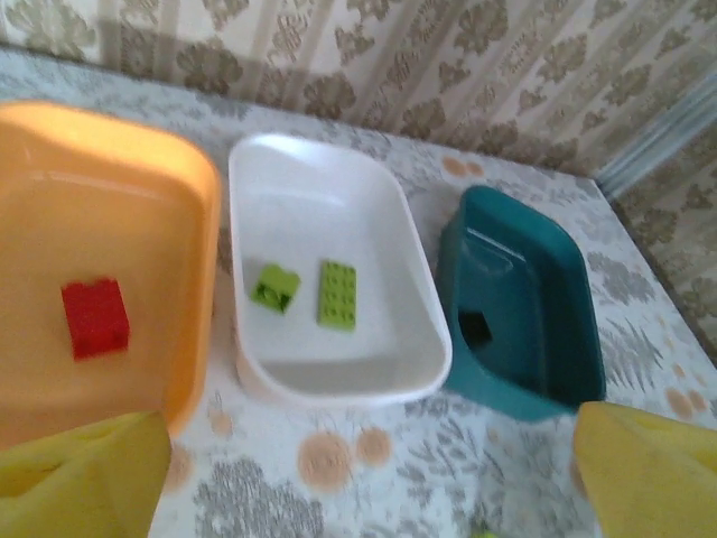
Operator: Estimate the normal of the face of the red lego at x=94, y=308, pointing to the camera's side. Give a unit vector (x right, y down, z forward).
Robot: [0.40, -0.53, -0.75]
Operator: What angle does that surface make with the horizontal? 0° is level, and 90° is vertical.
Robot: 1 deg
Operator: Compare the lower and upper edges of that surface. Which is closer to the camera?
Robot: lower
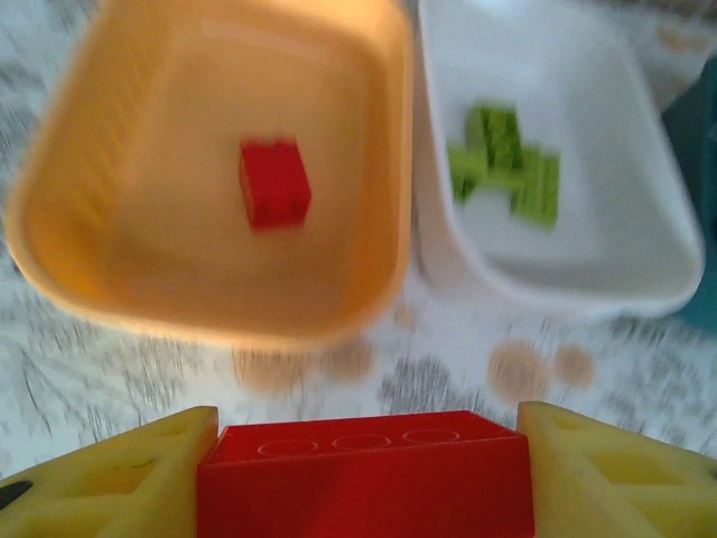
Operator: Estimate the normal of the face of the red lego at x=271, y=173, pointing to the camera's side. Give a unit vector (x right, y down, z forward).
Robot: [0.22, -0.36, -0.91]
